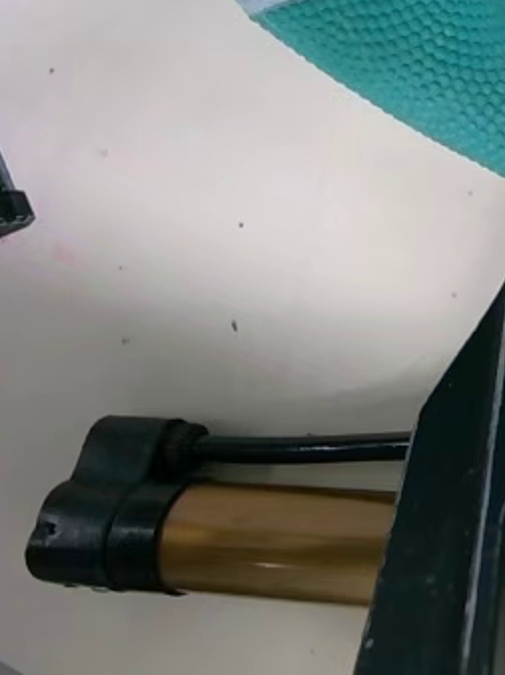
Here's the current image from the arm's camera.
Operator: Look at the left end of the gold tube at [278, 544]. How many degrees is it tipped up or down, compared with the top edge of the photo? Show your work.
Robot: Ends: left [161, 537]; right [387, 549]
Result: 3° up
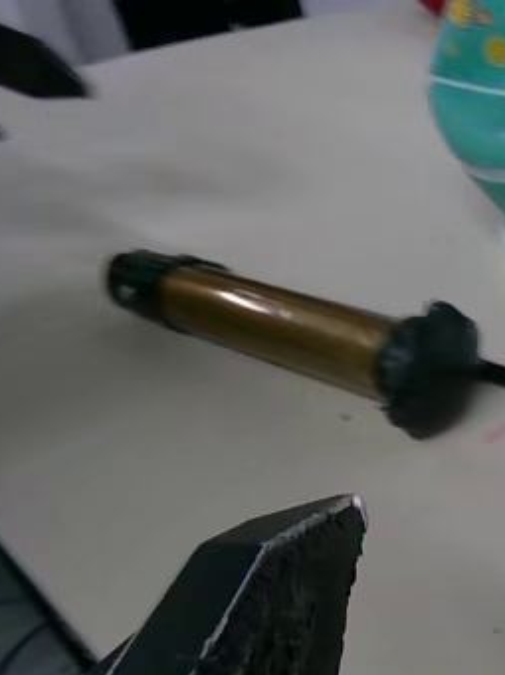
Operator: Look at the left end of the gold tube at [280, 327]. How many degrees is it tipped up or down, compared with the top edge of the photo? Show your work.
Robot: Ends: left [160, 288]; right [389, 362]
Result: 18° up
